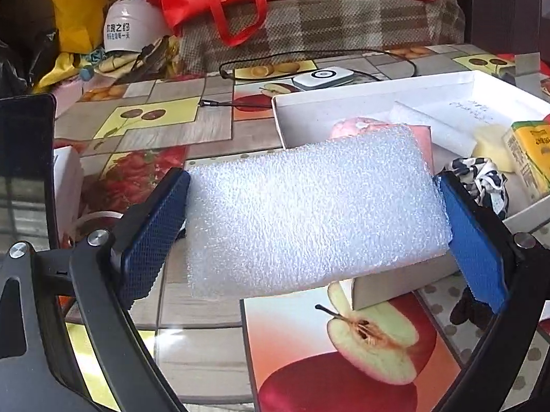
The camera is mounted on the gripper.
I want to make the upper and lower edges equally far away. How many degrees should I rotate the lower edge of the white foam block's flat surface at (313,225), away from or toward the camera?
turn it 12° away from the camera

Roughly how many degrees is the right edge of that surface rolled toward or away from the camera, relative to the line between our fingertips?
5° toward the camera

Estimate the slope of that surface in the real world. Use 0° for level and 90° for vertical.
33°

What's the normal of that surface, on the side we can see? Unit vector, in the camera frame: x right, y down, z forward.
(-0.17, -0.27, -0.95)

